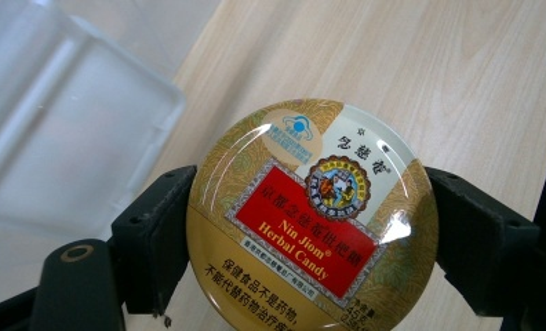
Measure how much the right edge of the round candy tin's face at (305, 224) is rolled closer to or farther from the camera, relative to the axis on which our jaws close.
1 deg closer
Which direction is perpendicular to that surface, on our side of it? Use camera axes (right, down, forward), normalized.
[-0.05, -0.07, -1.00]
